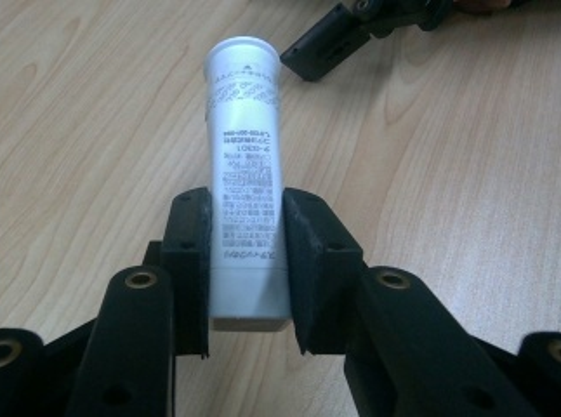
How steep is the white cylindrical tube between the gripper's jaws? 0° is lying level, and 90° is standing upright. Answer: 7°
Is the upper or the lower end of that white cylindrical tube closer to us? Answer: lower
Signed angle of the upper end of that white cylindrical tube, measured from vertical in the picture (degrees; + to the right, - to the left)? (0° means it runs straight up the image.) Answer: -1
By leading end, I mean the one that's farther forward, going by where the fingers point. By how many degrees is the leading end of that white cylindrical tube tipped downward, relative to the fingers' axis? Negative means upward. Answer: -51
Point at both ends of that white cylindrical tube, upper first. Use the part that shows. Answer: x=244, y=37 and x=247, y=330
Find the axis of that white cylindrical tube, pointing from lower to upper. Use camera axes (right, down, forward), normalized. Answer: (-0.04, -0.93, 0.37)
